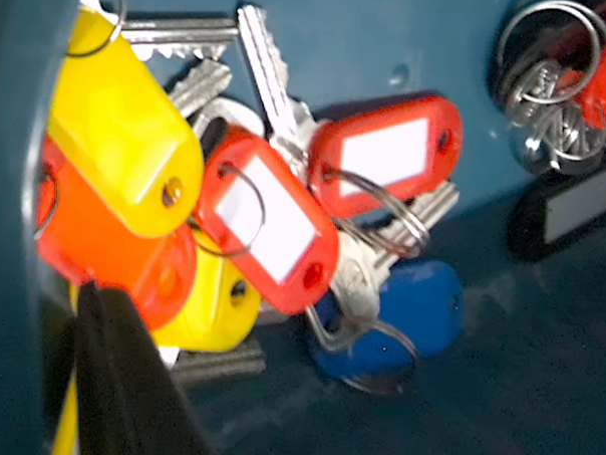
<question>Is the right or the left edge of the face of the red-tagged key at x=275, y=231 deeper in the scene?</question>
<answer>The right edge.</answer>
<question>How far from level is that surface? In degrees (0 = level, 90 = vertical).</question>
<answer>5°.</answer>
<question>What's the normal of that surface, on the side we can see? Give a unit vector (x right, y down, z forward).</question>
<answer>[0.71, 0.37, -0.60]</answer>
